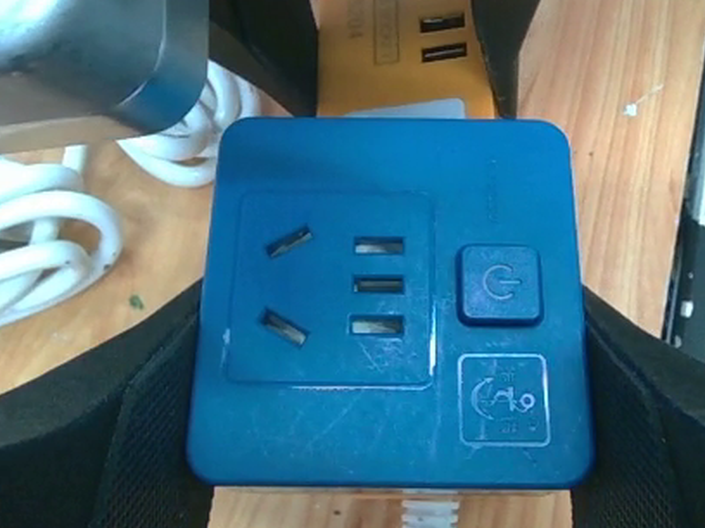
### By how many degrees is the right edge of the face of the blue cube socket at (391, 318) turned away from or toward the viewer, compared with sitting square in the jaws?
0°

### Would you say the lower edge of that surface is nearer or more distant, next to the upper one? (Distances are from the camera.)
Nearer

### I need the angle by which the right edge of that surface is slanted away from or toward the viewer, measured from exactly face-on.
1° toward the viewer

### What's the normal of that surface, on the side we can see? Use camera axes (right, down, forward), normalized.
x=-0.06, y=-0.30, z=-0.95

